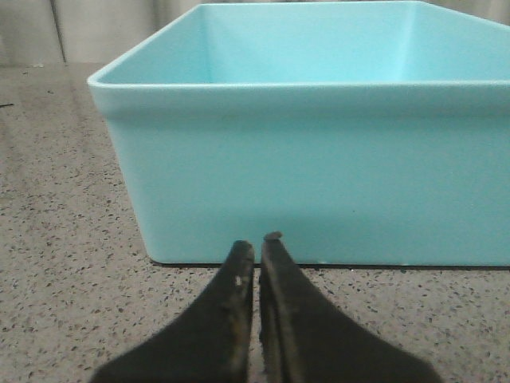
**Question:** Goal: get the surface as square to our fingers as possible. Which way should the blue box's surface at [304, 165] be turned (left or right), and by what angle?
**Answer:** turn it 2° right

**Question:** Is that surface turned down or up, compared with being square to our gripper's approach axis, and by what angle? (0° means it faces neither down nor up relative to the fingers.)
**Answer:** 13° down

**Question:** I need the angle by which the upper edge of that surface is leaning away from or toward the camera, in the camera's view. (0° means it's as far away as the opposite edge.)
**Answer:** 32° toward

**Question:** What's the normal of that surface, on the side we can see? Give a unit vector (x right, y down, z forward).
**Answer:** (-0.03, 0.58, -0.81)

